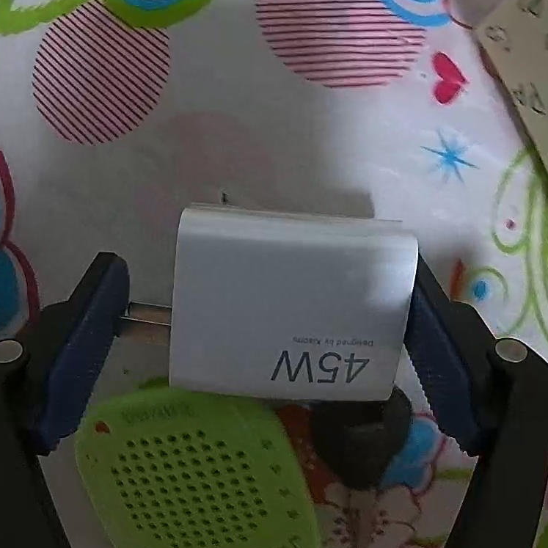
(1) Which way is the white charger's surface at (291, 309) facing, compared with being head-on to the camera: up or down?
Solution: down
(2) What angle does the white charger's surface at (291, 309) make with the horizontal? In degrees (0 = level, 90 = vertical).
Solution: 4°
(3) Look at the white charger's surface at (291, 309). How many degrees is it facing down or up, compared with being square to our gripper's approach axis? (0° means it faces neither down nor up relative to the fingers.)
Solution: up by 24°
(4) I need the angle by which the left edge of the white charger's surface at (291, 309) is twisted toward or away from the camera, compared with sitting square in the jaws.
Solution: away by 2°
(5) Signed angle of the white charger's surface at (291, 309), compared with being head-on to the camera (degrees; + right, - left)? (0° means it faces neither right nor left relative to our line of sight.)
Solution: 3
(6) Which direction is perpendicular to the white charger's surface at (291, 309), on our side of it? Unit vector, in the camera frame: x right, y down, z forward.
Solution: x=0.01, y=0.12, z=-0.99
